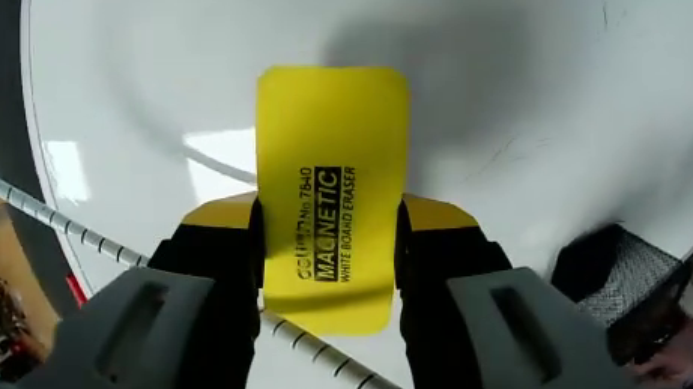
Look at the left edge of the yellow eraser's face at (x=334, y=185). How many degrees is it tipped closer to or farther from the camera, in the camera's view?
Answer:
closer by 2 deg
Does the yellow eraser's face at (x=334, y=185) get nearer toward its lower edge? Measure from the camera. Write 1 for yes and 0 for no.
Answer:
0
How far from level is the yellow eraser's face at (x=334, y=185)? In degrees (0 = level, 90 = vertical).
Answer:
6 deg
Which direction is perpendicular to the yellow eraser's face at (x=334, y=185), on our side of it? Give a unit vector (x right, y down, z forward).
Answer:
[0.08, 0.30, -0.95]
